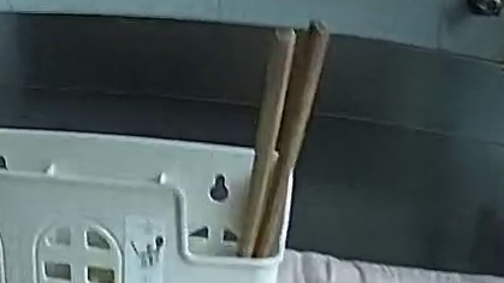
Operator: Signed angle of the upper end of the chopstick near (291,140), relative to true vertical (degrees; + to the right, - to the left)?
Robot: 6
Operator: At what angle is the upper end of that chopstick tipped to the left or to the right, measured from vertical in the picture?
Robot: right by 13°
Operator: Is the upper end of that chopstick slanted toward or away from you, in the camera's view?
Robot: toward
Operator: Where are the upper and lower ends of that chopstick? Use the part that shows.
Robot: (318,21) and (261,259)
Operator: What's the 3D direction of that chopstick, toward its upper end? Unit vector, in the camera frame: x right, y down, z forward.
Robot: x=0.14, y=-0.70, z=-0.70
